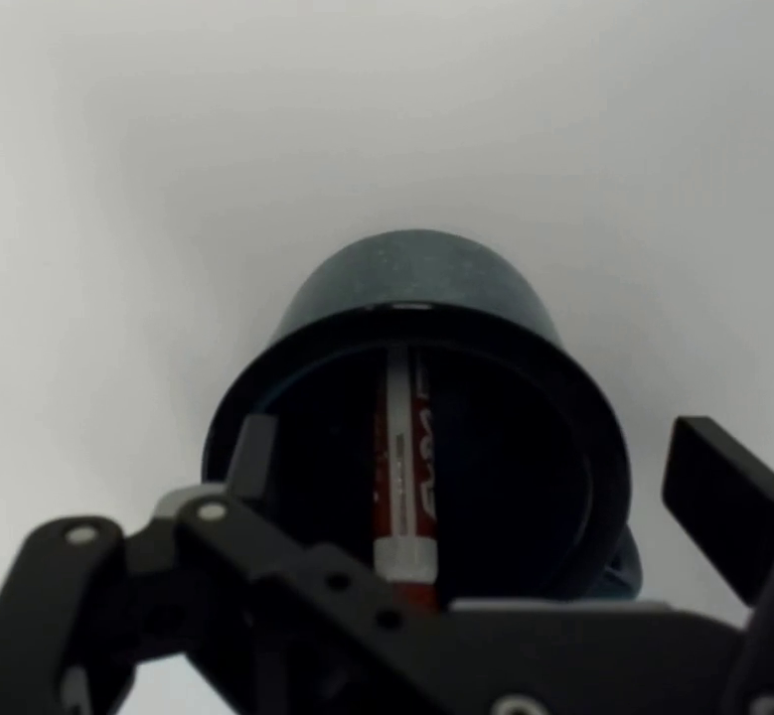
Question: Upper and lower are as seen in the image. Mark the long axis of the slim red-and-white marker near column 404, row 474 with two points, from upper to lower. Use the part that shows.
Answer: column 403, row 346 and column 406, row 609

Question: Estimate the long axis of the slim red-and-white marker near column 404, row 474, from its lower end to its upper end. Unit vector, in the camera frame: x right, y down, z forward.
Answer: x=0.00, y=-0.85, z=0.53

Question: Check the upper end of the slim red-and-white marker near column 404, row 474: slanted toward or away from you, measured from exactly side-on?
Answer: away

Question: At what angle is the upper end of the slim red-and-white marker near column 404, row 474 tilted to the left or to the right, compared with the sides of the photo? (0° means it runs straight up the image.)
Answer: left by 1°

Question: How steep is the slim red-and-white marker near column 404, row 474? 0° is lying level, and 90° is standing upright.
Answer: 55°

